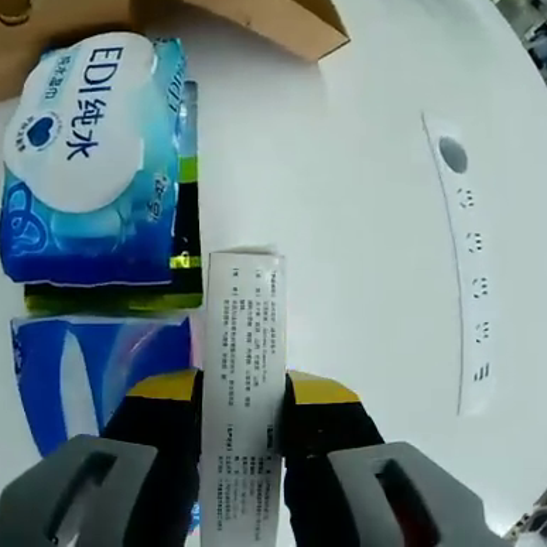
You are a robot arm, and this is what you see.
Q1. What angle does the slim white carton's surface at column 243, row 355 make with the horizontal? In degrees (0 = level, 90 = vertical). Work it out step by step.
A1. Normal (right, down, forward): (0.17, -0.21, -0.96)
Up: (0.25, -0.06, -0.97)
Result: 10°

